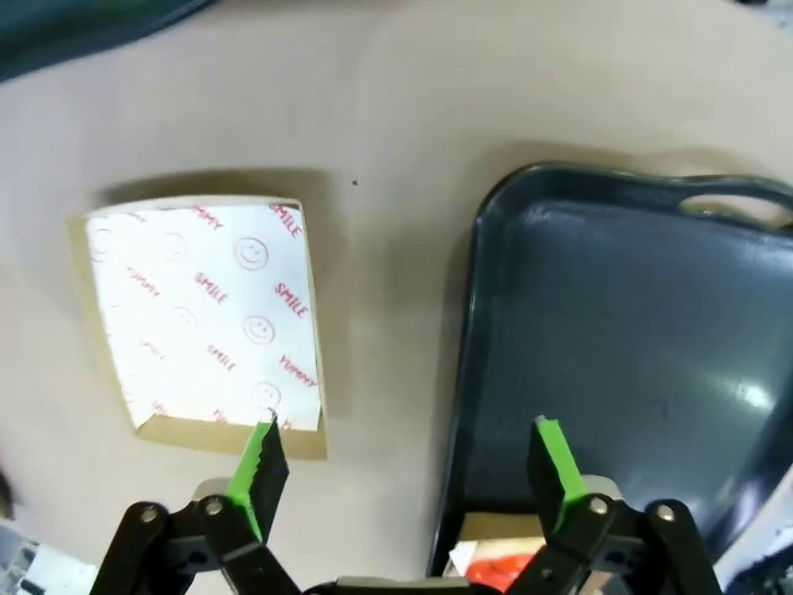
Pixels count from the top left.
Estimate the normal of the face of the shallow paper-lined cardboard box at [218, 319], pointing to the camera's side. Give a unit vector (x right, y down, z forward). x=-0.05, y=0.44, z=-0.90
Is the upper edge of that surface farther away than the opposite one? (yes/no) No
